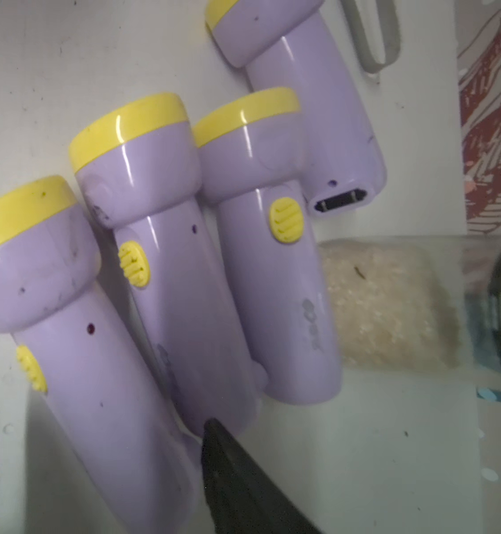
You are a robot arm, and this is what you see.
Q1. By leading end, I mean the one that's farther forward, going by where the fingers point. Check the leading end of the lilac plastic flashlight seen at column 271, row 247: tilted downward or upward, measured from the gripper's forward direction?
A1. Up.

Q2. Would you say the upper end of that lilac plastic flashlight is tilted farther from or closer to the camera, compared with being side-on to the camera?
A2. Closer.

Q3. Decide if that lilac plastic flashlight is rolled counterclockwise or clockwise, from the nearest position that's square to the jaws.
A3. CCW.

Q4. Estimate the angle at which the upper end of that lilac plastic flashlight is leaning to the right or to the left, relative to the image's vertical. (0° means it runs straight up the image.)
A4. 12 deg left.

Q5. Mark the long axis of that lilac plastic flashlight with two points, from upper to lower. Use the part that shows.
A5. column 238, row 99 and column 304, row 404

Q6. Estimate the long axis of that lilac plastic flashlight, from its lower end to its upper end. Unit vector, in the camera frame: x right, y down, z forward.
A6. [-0.20, -0.96, -0.18]

